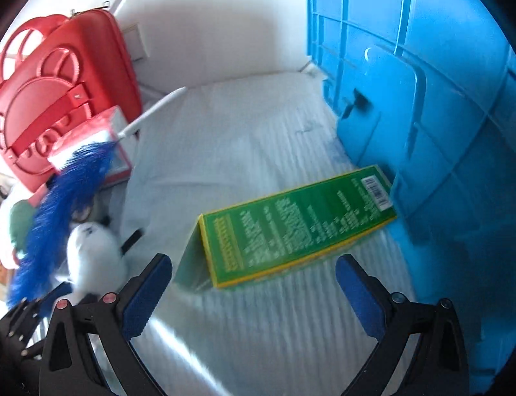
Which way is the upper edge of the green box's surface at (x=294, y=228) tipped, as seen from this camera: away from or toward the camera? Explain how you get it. Normal (right, down, forward): (0.03, -0.49, -0.87)
Result: away from the camera
